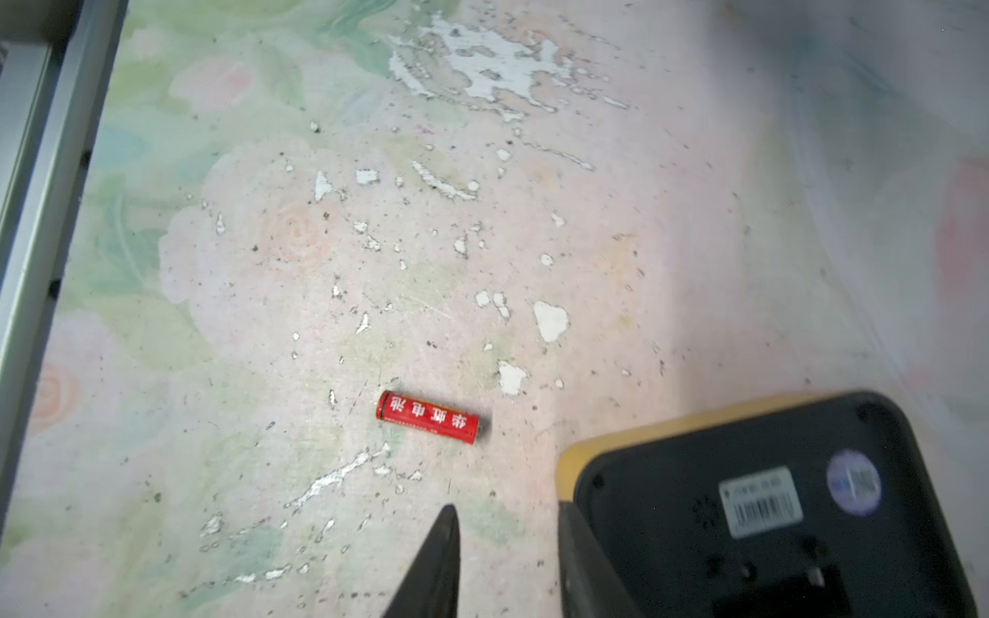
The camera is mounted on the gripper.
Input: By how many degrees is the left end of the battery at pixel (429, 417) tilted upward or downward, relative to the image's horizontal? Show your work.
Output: Ends: left (378, 402); right (478, 431)
Result: Up by 16 deg
